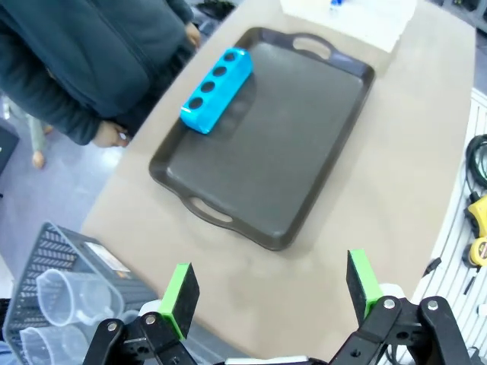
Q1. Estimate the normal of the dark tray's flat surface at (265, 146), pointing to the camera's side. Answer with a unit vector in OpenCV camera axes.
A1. [-0.18, -0.29, -0.94]

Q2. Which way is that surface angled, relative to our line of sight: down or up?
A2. Up.

